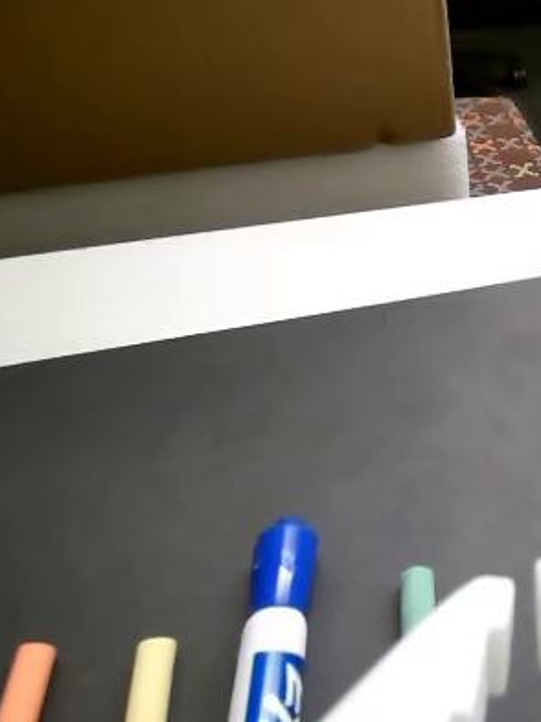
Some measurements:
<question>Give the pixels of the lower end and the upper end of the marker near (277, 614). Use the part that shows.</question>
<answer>(264, 721) and (290, 518)</answer>
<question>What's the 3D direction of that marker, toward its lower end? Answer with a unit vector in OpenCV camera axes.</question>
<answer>x=-0.12, y=0.72, z=-0.68</answer>
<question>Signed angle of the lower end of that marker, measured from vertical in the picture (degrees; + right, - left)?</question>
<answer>-7</answer>
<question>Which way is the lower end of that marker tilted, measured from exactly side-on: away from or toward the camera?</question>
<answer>Toward.</answer>
